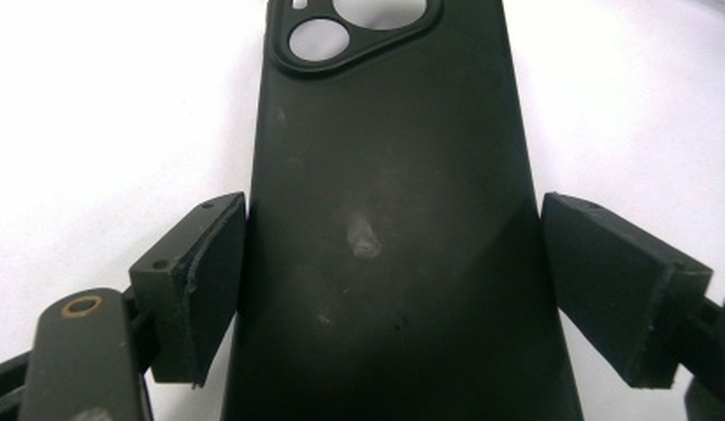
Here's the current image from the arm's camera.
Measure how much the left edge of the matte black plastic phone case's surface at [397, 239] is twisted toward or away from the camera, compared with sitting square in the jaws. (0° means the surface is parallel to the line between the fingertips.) Away from the camera by 3 deg
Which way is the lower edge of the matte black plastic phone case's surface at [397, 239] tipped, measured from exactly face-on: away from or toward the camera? Toward the camera
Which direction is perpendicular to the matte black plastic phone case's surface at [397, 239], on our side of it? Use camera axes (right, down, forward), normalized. (-0.03, -0.33, -0.94)
